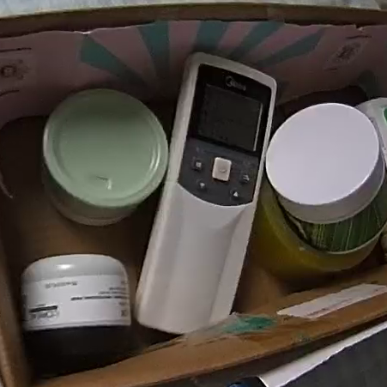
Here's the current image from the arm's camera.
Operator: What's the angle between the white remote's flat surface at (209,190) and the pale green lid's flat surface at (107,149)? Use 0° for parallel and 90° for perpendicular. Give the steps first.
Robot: Normal (right, down, forward): x=0.41, y=0.02, z=-0.91
Other normal: x=0.35, y=-0.29, z=-0.89
Result: 18°
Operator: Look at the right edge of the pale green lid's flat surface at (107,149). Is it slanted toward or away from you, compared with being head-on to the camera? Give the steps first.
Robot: Normal (right, down, forward): x=0.35, y=-0.29, z=-0.89
Result: away from me
